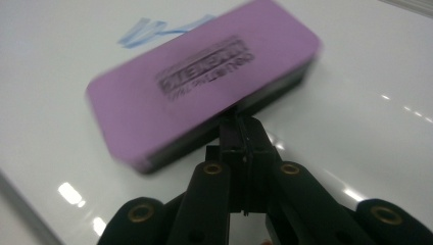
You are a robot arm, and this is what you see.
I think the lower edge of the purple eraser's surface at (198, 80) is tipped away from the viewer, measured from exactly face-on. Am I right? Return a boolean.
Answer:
false
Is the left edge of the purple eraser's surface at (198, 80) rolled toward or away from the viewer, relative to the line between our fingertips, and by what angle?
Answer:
away by 3 degrees
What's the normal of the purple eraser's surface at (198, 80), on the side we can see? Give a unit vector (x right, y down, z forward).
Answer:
x=-0.05, y=-0.39, z=-0.92
